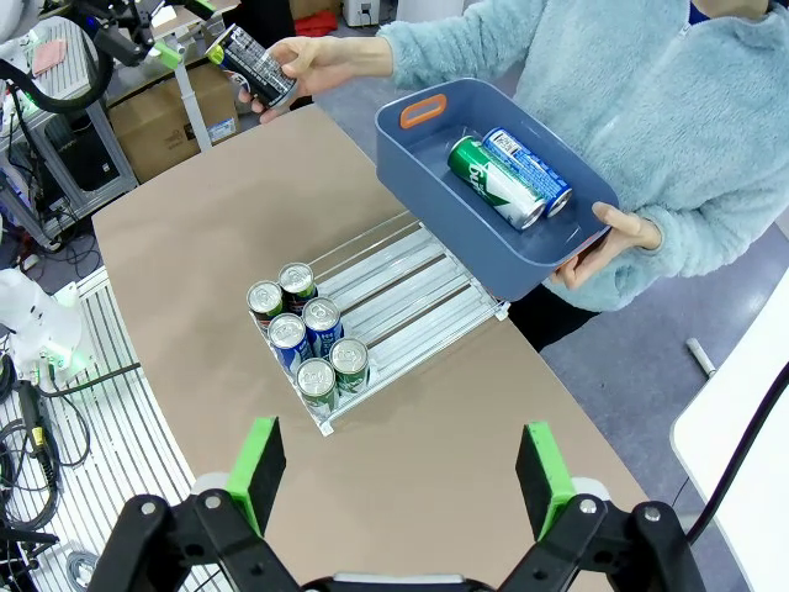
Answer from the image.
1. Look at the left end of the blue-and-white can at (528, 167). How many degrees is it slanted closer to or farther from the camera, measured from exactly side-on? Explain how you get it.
Ends: left (488, 133); right (567, 202)
Axis, right to left (right, down, forward): x=-0.66, y=-0.71, z=0.26
Result: 14° farther
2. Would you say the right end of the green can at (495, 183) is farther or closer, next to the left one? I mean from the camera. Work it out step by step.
Ends: right (535, 221); left (454, 146)
Axis, left to right (right, down, forward): x=0.65, y=0.72, z=-0.24
Result: closer
